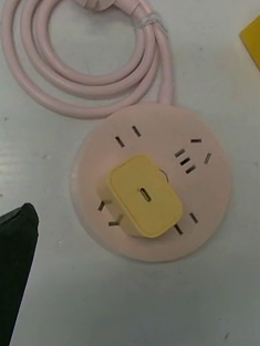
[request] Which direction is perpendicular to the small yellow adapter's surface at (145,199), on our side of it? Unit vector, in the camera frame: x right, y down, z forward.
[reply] (0.21, -0.10, -0.97)
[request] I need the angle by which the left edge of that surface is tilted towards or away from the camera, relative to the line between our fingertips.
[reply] 19° towards
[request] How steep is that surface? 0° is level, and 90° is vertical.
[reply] 1°
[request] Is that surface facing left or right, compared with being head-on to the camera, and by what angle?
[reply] 14° right
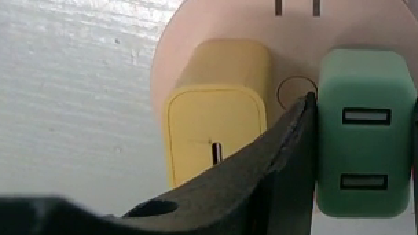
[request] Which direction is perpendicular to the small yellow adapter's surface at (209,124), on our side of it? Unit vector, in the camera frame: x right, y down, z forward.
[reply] (-0.10, 0.45, -0.89)
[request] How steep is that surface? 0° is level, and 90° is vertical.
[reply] 3°
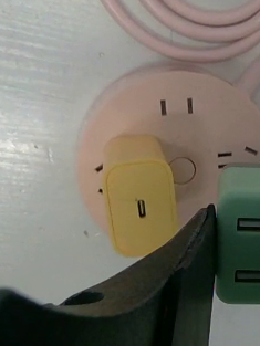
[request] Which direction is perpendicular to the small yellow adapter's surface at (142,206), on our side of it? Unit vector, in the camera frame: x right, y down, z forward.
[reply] (0.03, 0.32, -0.95)
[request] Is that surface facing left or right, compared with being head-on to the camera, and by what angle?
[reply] 3° right
